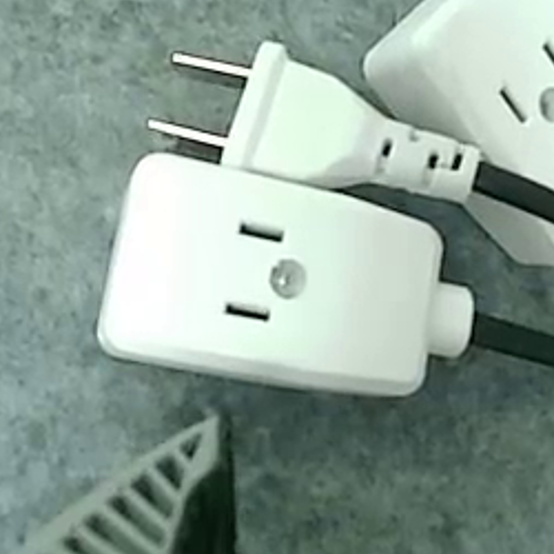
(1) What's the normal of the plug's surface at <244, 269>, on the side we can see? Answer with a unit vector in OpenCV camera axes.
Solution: (0.23, -0.16, -0.96)
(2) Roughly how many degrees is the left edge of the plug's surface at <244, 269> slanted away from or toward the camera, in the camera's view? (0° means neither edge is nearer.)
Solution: toward the camera by 11°
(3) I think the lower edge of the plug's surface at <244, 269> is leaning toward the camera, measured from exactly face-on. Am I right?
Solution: yes
